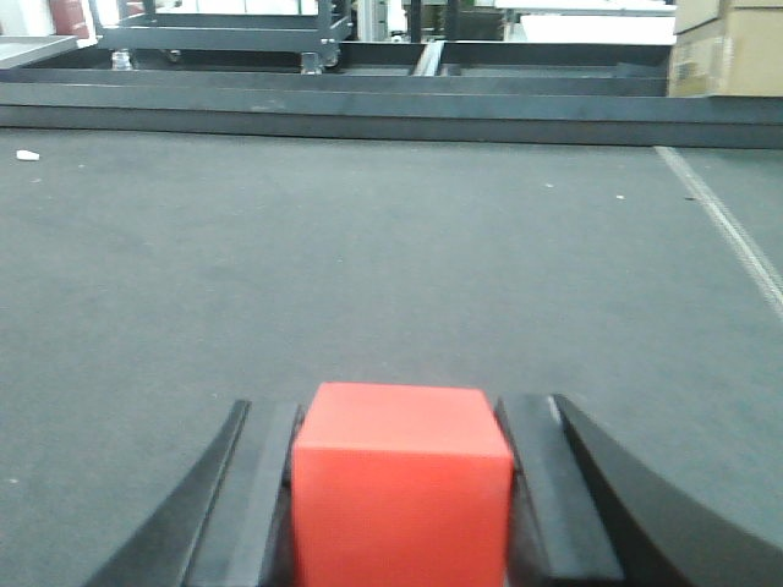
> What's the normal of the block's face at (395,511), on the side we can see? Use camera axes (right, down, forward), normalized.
[0.01, 0.22, -0.98]
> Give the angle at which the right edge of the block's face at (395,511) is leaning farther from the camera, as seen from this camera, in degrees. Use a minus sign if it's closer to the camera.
1
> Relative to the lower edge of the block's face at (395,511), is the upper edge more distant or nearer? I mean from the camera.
Nearer.
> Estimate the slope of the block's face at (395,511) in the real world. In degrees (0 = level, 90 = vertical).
69°.
